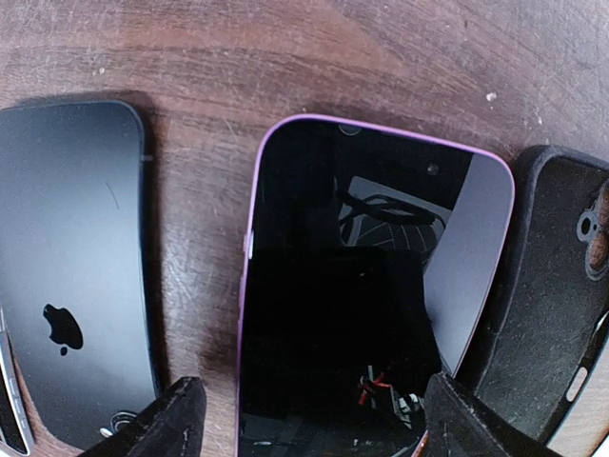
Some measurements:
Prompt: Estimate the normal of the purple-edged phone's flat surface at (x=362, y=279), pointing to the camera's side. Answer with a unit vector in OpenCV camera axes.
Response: (0.06, 0.19, -0.98)

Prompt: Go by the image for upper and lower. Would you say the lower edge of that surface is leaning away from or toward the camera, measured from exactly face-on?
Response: Away

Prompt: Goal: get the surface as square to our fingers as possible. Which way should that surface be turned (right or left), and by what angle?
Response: Turn it left by 5 deg

